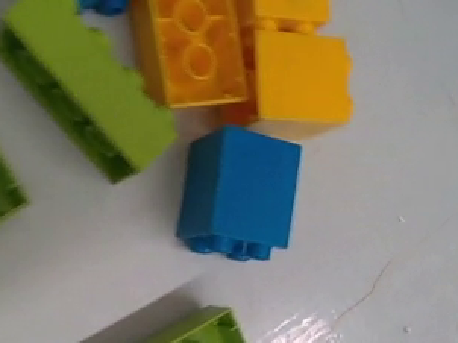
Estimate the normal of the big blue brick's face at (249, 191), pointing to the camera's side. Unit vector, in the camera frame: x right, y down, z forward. [0.45, -0.14, -0.88]
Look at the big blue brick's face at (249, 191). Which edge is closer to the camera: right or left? Left.
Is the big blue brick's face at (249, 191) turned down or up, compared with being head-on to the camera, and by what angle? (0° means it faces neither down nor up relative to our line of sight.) Up by 7 deg.
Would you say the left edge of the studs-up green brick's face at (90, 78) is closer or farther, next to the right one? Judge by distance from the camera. Closer.
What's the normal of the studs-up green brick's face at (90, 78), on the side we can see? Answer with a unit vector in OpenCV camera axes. [0.42, -0.12, -0.90]
